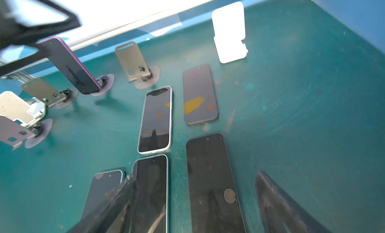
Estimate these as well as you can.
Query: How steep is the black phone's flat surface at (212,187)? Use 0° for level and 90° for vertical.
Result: 1 degree
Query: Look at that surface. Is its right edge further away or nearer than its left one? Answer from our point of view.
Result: nearer
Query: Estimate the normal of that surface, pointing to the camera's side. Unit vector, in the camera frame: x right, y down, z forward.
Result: [-0.29, -0.46, -0.84]
